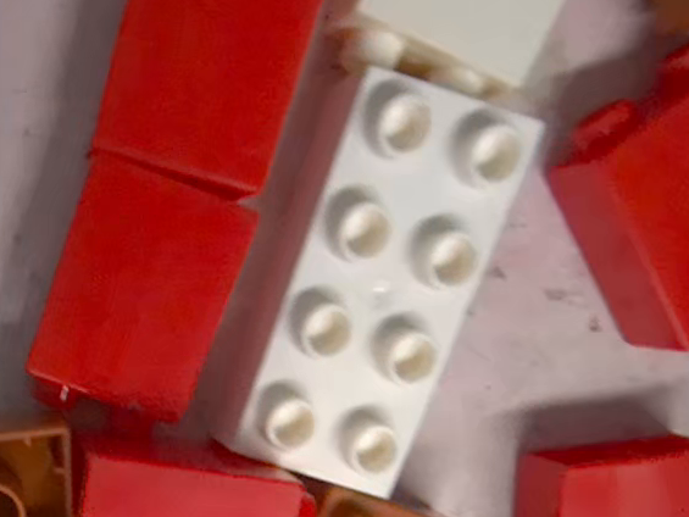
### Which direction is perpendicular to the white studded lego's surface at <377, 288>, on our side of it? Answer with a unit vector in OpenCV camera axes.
x=0.35, y=0.04, z=-0.94

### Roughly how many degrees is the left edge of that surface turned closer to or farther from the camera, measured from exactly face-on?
closer by 22 degrees

